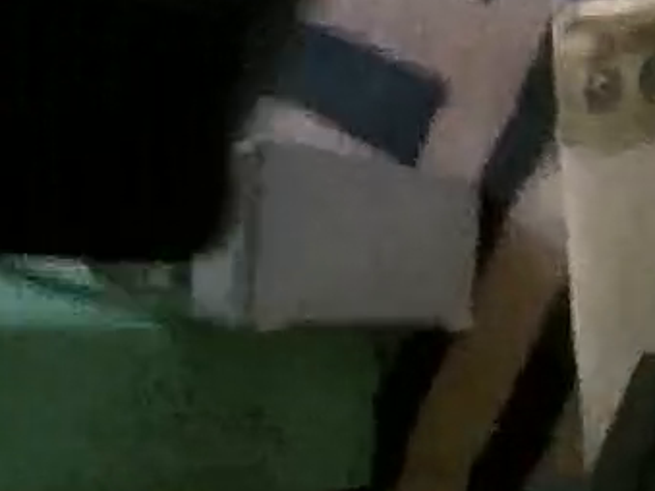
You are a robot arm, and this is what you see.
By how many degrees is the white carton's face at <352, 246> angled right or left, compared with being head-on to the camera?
44° right
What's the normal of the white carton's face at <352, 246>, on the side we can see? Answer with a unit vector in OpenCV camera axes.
x=0.68, y=0.08, z=-0.73
